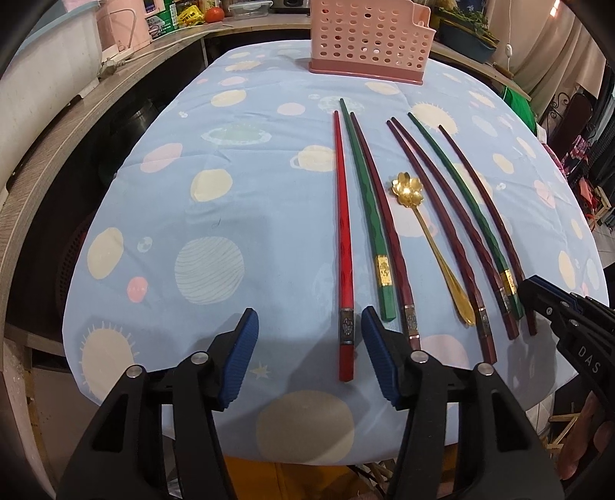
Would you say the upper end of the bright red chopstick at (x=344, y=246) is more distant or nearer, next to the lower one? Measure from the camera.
more distant
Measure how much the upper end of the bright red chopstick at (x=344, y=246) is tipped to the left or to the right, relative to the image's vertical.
left by 2 deg
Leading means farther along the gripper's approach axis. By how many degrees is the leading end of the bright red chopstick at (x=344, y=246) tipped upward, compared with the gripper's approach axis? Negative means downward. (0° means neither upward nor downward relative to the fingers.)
48
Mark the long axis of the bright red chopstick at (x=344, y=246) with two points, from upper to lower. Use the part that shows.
(x=335, y=110) and (x=346, y=382)
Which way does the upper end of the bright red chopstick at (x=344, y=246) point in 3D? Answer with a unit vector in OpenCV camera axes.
[0.04, -0.89, 0.45]
